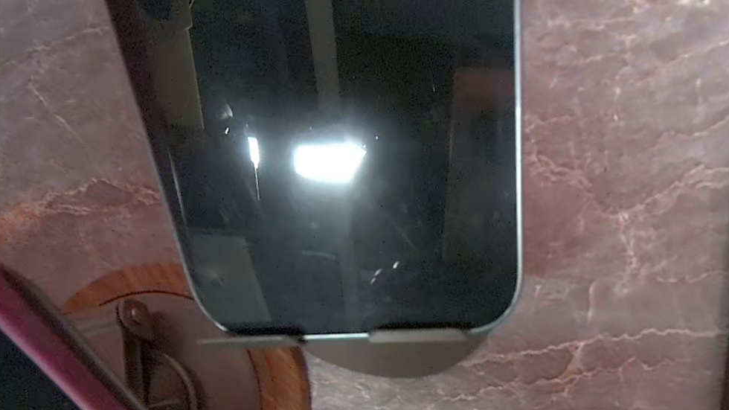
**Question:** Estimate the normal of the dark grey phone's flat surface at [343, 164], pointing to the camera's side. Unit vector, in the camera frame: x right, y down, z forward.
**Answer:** x=-0.22, y=0.12, z=-0.97

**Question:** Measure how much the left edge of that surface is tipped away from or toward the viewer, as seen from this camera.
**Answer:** 14 deg away

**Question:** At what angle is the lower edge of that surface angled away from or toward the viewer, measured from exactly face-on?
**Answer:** 4 deg away

